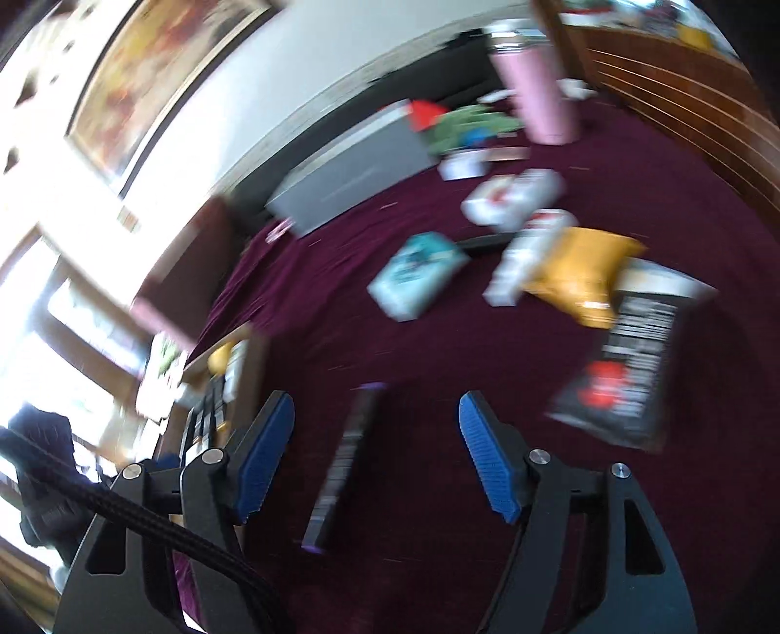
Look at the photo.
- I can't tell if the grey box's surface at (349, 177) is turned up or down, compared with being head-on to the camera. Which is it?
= down
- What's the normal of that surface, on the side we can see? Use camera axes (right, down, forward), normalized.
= x=0.00, y=0.77, z=-0.64
